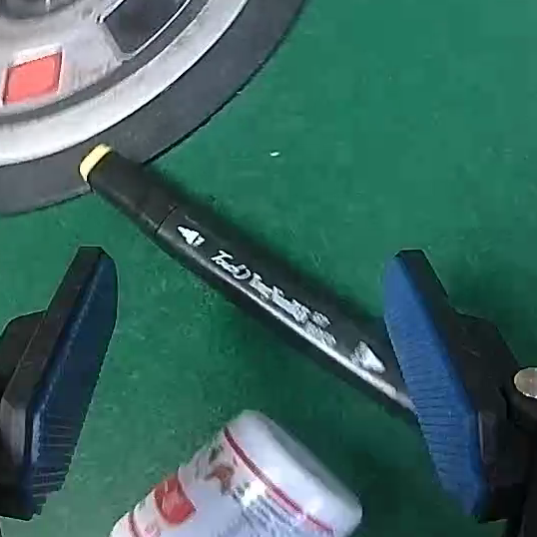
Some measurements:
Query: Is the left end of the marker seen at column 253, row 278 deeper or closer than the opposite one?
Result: deeper
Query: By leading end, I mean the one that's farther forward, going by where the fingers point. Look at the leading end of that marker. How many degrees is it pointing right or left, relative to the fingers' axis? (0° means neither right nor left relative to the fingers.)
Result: 49° left
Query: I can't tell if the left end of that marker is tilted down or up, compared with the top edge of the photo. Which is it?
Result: up
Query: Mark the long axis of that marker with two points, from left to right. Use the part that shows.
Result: column 89, row 151 and column 424, row 396
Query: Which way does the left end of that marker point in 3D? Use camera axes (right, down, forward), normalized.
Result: x=-0.75, y=-0.54, z=0.39
